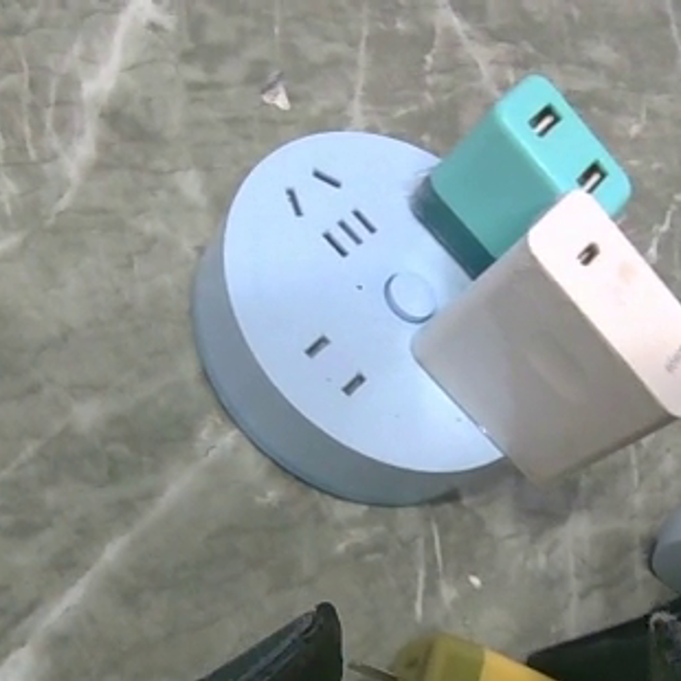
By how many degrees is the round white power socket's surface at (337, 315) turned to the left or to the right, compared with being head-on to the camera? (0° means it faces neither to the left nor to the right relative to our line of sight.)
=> 25 degrees to the right
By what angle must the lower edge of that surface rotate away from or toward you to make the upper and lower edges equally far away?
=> Turn it 28 degrees away from me
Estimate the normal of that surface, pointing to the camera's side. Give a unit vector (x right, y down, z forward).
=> (0.38, -0.42, -0.83)
